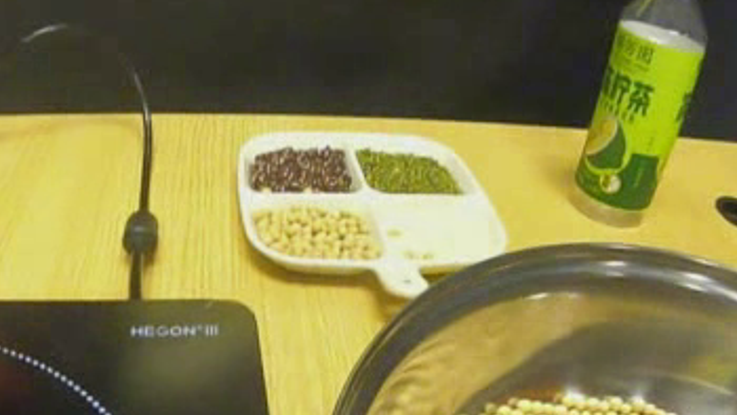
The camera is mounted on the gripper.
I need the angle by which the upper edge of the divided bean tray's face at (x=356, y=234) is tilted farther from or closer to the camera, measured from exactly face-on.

54 degrees farther

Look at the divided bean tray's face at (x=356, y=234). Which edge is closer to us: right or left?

left

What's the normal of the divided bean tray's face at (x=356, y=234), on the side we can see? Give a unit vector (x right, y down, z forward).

(0.12, -0.83, -0.55)

